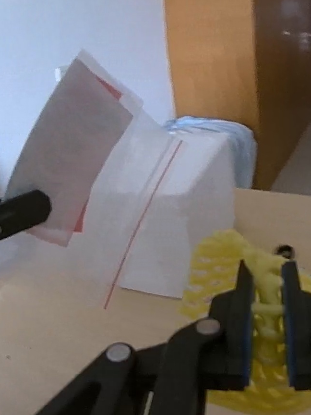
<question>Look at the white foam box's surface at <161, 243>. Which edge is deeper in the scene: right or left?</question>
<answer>left</answer>
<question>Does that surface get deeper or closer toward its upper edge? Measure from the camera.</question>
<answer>closer</answer>
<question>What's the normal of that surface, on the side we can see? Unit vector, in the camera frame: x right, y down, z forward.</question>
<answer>x=-0.44, y=0.55, z=-0.71</answer>
